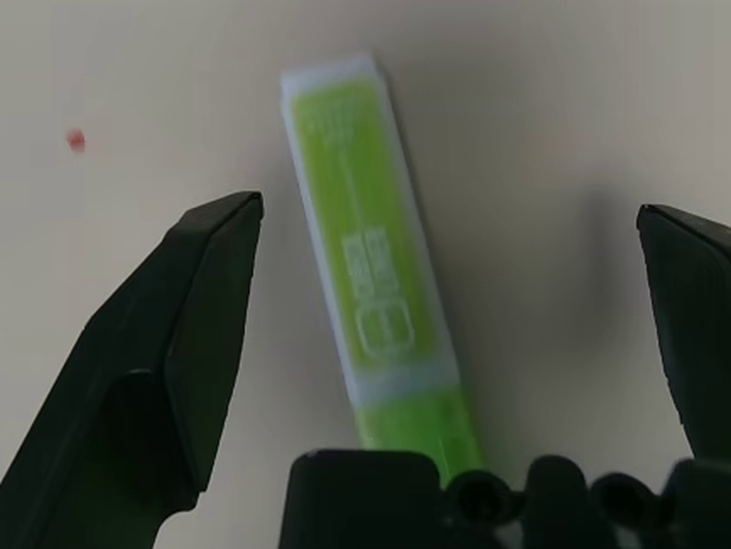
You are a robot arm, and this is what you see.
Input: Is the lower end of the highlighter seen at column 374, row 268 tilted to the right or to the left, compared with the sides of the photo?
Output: right
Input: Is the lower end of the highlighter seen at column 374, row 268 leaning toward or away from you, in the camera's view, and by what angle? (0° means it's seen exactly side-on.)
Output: toward by 2 deg
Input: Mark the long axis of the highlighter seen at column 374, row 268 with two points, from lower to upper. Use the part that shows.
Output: column 429, row 485 and column 322, row 63
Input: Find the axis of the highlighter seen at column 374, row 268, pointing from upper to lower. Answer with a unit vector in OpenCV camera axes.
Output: (0.25, 0.97, -0.03)
